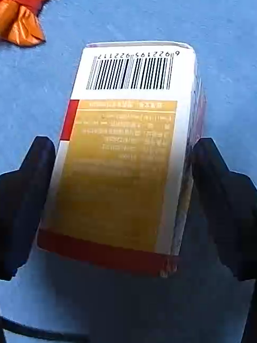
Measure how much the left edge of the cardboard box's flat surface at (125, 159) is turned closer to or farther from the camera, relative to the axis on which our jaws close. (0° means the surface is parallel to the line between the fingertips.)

17 degrees farther.

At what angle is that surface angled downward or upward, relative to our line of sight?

10 degrees up.

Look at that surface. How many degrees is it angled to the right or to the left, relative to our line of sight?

16 degrees left.

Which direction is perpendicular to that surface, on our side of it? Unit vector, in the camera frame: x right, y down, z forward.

[-0.26, -0.14, -0.96]

